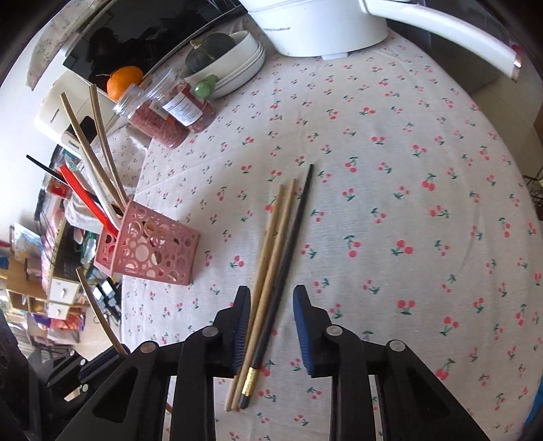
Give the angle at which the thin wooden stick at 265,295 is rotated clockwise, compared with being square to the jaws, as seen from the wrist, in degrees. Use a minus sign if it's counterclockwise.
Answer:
16
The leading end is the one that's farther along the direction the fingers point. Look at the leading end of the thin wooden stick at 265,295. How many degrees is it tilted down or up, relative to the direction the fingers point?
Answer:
64° up
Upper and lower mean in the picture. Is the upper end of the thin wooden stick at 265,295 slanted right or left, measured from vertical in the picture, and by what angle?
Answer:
15° right
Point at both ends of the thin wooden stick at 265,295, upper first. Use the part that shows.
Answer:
295,179 and 234,409
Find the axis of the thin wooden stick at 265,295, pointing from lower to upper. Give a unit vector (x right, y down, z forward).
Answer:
x=0.25, y=-0.93, z=0.26
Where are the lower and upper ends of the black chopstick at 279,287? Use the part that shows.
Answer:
240,408 and 312,164
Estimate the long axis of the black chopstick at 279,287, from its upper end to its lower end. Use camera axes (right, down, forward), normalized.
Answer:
x=-0.28, y=0.93, z=-0.25
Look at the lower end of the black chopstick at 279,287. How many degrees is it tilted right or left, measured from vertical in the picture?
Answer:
16° left
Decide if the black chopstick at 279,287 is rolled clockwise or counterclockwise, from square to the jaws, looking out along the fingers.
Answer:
clockwise
